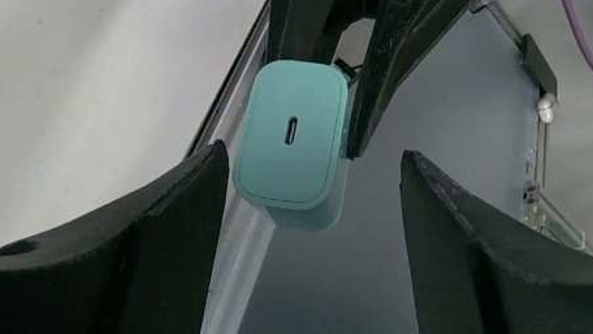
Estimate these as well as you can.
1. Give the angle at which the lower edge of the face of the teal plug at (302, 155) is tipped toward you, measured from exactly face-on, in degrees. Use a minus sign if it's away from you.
17
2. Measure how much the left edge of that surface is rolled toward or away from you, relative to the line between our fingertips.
away from me by 3°
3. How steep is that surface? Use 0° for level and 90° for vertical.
47°
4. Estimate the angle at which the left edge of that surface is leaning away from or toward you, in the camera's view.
away from me by 6°
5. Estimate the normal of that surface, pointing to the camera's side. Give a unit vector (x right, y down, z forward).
(-0.12, -0.27, -0.96)
